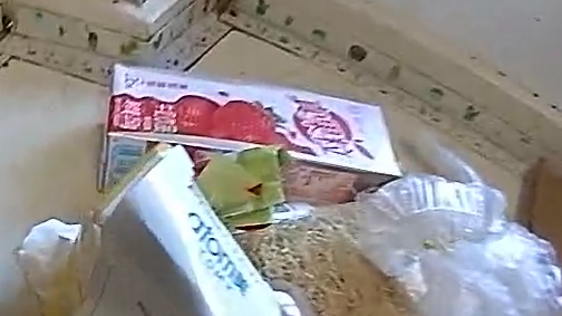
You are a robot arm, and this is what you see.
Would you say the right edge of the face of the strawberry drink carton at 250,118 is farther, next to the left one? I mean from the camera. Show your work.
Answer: Normal (right, down, forward): (0.29, -0.69, -0.67)
Result: Yes.
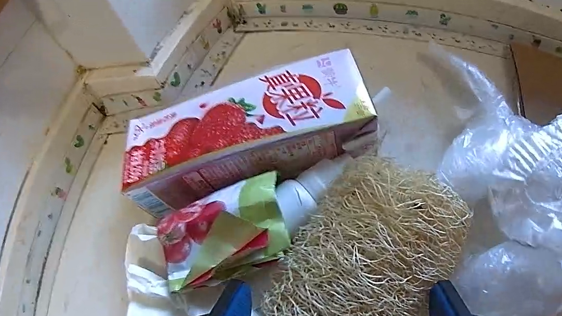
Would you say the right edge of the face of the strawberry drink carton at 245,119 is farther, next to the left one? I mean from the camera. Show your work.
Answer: Normal (right, down, forward): (-0.25, -0.50, -0.83)
Result: No.
